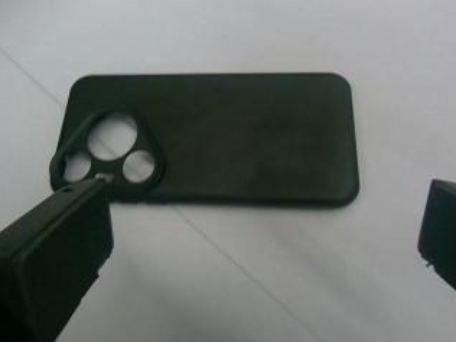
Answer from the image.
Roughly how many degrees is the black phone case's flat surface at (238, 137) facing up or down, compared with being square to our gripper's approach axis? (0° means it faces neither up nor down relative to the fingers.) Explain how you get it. Normal (right, down, forward): (-0.09, -0.31, -0.95)
Fingers: (0.02, -0.30, 0.95)
Result: 35 degrees up.
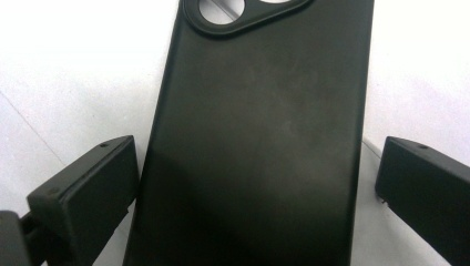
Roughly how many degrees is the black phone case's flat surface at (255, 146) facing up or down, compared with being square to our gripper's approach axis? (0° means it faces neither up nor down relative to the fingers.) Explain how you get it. Normal (right, down, forward): (-0.03, -0.11, -0.99)
Fingers: (-0.01, -0.31, 0.95)
Result: 24 degrees up.
